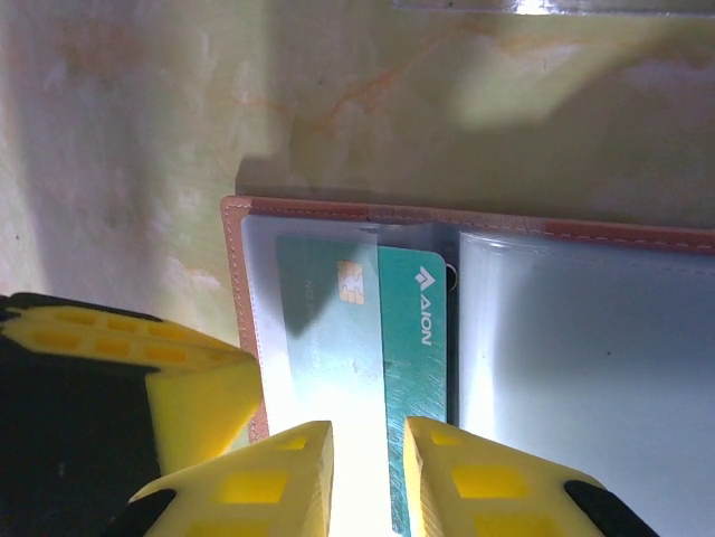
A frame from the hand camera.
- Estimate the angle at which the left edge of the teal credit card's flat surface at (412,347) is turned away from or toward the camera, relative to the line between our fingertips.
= 34° away
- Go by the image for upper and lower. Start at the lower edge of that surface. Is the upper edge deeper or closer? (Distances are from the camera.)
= Closer
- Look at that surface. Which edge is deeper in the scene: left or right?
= Left
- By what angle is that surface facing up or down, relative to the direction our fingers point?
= 5° up
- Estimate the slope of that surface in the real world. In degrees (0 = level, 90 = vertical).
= 2°
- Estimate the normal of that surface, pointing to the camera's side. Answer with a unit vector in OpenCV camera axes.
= [-0.57, 0.29, -0.77]
